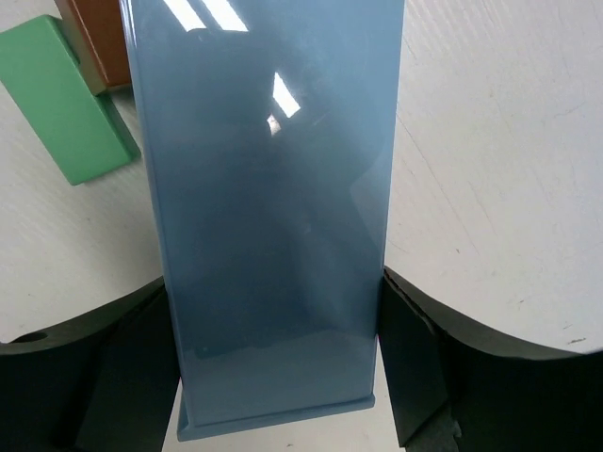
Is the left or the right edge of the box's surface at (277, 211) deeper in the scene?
The right edge.
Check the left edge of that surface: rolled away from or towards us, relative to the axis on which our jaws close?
Towards us.
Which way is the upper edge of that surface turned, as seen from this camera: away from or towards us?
Towards us.
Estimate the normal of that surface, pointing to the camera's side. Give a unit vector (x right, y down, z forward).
x=0.20, y=0.34, z=-0.92
